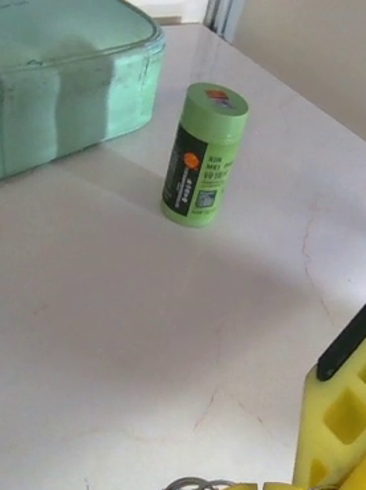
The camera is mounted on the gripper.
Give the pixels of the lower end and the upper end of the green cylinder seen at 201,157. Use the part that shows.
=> 182,224 and 221,86
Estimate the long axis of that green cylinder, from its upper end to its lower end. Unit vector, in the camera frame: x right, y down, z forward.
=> [-0.23, 0.77, 0.60]
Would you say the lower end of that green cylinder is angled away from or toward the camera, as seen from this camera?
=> Away
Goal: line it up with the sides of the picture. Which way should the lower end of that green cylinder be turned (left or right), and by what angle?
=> Turn it 16 degrees right
